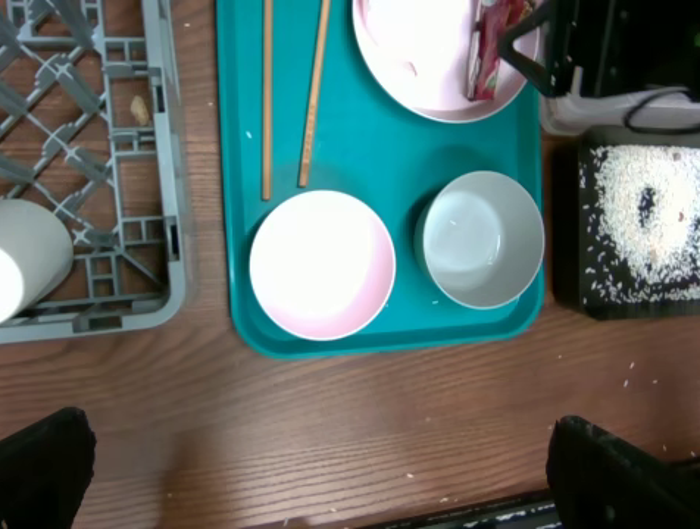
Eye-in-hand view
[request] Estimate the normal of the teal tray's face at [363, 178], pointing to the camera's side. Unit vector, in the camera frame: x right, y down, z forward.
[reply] (0.30, 0.02, -0.95)
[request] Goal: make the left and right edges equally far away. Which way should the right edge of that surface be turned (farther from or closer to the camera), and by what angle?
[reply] turn it 19° closer to the camera
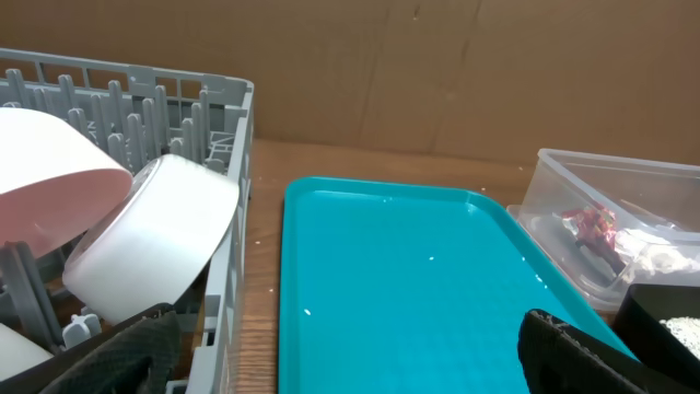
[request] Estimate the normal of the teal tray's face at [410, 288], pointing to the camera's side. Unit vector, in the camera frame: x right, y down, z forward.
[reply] (0.18, -0.84, -0.51)
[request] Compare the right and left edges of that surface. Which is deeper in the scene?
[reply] the right edge
